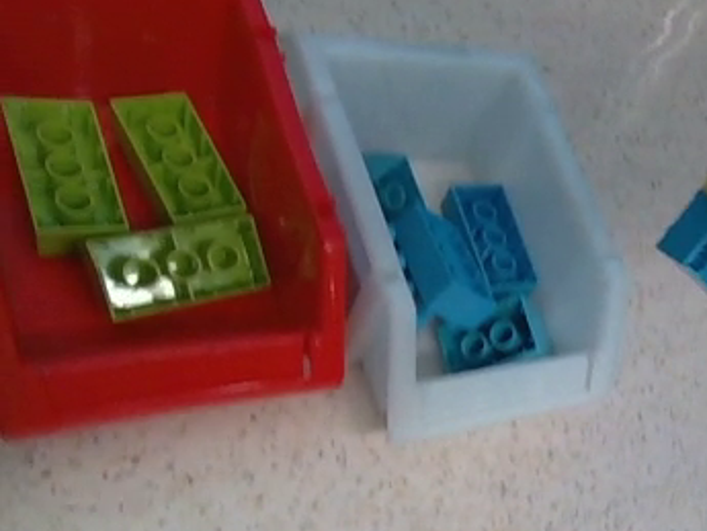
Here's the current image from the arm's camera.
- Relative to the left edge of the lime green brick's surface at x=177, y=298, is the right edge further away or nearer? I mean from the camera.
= Further away.
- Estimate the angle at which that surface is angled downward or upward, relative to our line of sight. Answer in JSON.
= {"direction": "up", "degrees": 10}
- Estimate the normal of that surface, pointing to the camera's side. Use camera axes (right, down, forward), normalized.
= [0.41, -0.20, -0.89]
